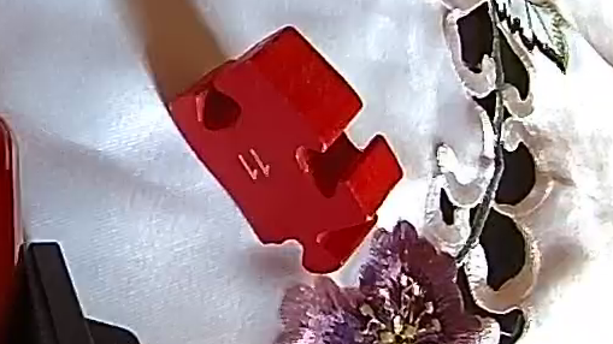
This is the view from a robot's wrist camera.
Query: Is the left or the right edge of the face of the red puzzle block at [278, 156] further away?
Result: left
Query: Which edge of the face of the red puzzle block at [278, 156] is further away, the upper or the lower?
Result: lower
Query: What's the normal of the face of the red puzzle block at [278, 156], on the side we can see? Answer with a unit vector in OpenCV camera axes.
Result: x=-0.48, y=0.49, z=-0.72
